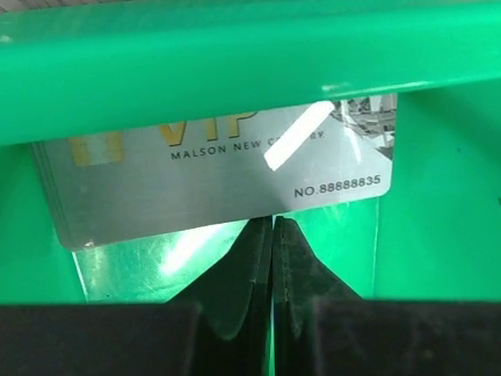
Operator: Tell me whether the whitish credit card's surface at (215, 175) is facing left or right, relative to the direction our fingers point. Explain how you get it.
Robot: Normal (right, down, forward): (0.17, 0.42, -0.89)
Fingers: (0.03, -0.79, 0.61)
Result: right
